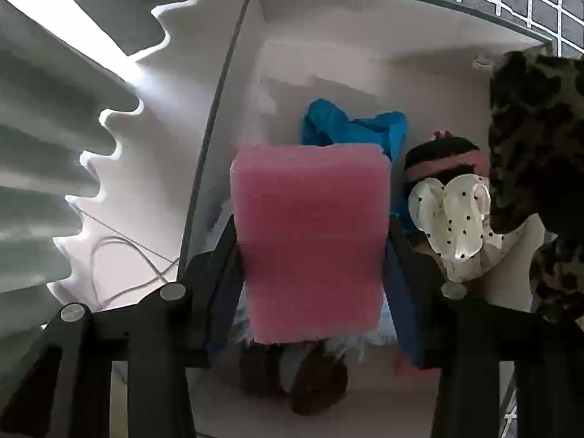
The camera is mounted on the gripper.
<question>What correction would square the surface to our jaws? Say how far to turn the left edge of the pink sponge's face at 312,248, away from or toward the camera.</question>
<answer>turn it 3 degrees away from the camera</answer>
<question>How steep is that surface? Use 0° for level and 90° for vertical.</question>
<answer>22 degrees</answer>
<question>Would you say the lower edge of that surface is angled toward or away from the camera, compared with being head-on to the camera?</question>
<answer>away</answer>
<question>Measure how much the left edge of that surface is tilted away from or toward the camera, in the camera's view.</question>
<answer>4 degrees toward</answer>
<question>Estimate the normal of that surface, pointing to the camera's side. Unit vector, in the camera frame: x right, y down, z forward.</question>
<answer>(0.00, 0.42, -0.91)</answer>
